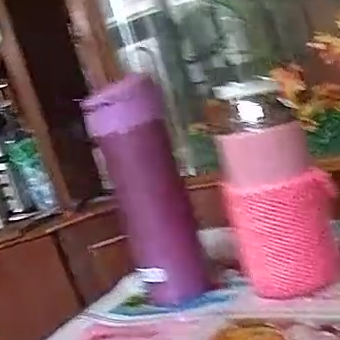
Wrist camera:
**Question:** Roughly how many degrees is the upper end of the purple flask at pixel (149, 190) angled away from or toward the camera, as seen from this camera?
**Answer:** toward the camera by 6 deg

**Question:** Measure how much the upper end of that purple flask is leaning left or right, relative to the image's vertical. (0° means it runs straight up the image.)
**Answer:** left by 17 deg

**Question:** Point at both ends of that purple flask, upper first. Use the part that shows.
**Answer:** (115, 79) and (183, 304)

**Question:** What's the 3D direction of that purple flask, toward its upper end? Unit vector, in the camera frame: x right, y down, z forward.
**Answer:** [-0.27, -0.96, -0.08]

